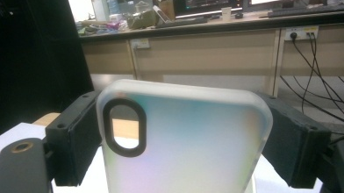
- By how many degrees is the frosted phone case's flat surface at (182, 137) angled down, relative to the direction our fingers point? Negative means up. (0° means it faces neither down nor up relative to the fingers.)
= 5
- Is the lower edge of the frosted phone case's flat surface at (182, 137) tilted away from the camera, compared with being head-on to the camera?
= yep
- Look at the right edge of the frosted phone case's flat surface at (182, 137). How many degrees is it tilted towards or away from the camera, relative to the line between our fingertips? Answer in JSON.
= {"direction": "towards", "degrees": 7}
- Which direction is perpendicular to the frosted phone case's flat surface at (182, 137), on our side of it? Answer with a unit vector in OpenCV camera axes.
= [-0.04, 0.43, -0.90]
